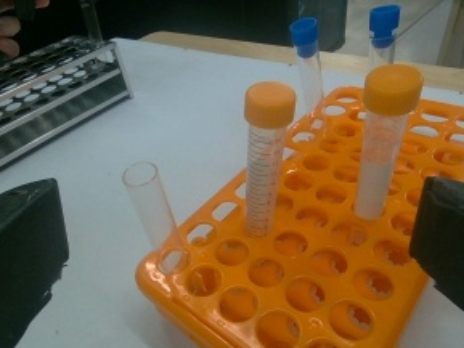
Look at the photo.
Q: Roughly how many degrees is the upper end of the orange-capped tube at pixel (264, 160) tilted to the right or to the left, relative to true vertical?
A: 7° to the right
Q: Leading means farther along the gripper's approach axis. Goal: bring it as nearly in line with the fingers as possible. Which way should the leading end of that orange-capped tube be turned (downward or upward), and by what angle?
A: turn it 62° upward
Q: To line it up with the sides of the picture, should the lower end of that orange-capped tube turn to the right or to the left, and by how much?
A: turn it 5° to the right
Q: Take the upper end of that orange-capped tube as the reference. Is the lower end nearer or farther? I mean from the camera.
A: farther
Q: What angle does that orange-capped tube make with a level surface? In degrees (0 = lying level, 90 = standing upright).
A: 83°
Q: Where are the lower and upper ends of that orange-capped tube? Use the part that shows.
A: (258, 235) and (270, 82)
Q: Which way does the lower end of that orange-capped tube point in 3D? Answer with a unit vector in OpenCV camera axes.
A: x=0.01, y=0.74, z=0.68
